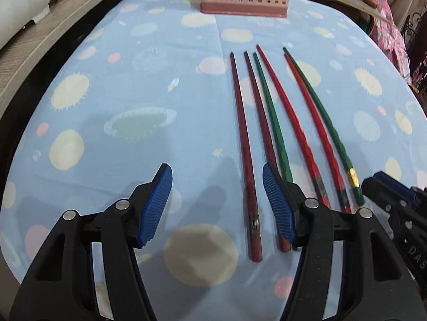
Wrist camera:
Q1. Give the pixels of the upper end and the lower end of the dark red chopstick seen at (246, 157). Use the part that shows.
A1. (231, 52) and (257, 262)

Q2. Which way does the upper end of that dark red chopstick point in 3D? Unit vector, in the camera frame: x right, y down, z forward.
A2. [-0.03, -0.91, 0.41]

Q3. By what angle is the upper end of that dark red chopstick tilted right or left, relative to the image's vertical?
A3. 7 degrees left.

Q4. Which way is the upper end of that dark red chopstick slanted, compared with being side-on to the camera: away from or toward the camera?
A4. Away.

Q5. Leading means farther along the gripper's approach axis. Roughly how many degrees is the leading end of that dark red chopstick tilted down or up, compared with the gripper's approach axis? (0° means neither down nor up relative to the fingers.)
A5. 37 degrees up.

